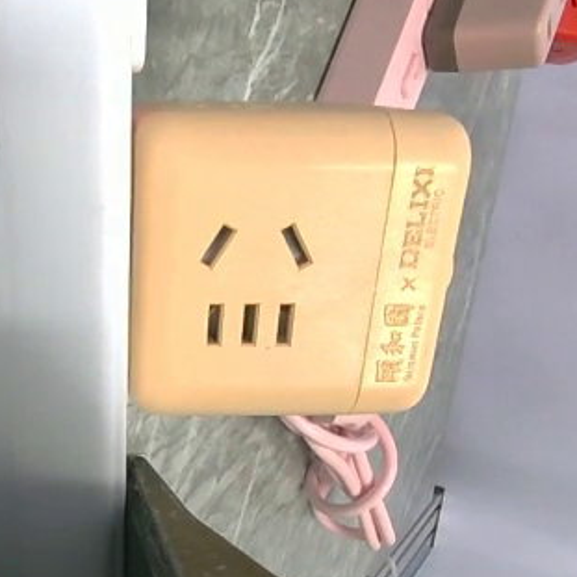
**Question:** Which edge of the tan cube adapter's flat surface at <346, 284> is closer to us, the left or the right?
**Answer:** The left edge.

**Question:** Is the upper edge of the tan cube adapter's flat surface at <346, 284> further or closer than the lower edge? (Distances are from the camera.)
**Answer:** Closer.

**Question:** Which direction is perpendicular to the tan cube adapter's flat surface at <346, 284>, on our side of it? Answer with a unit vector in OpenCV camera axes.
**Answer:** x=0.28, y=0.25, z=-0.93

